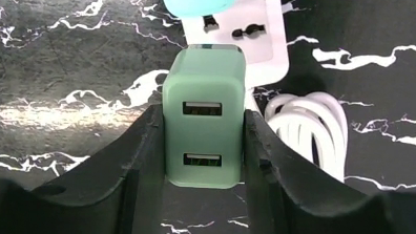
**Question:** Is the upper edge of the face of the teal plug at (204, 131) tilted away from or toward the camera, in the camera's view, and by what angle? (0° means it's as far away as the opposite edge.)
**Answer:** 23 degrees toward.

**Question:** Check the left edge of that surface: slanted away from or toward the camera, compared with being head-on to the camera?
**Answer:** Away.

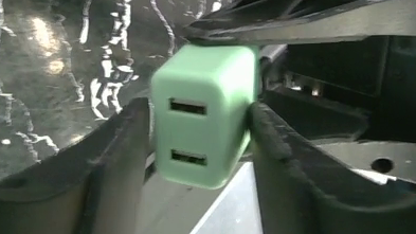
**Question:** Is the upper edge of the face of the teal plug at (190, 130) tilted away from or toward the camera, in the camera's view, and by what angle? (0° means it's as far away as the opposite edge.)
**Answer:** 29 degrees toward.

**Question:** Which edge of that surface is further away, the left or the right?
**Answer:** Left.

